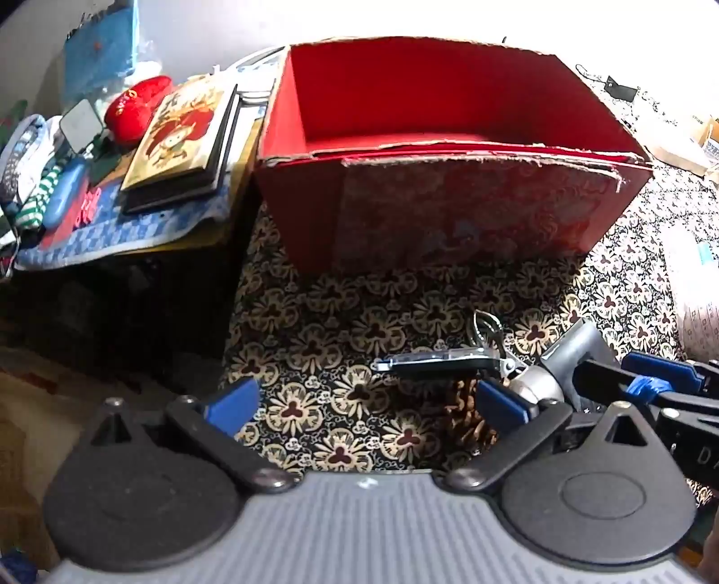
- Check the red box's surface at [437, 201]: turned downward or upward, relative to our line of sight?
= downward
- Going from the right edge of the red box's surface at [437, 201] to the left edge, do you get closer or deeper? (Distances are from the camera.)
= closer
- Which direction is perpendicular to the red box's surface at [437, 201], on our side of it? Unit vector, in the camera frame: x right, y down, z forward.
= [0.08, 0.87, -0.48]
